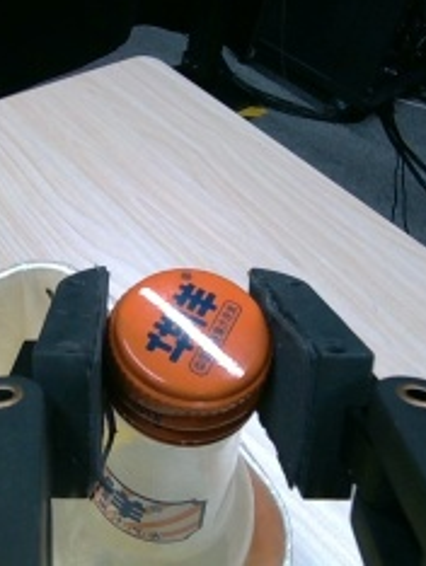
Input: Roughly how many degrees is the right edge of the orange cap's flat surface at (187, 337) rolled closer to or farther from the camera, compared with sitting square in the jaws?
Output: 3 degrees farther.
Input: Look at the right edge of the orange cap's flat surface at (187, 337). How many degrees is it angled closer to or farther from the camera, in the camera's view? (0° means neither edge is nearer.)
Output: 10 degrees farther.
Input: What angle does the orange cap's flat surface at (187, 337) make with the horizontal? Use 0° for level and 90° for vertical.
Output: 2 degrees.
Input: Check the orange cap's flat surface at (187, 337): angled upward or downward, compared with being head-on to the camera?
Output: Up.
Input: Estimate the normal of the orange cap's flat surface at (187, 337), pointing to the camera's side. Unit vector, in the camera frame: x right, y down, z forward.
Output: x=0.17, y=-0.65, z=-0.74
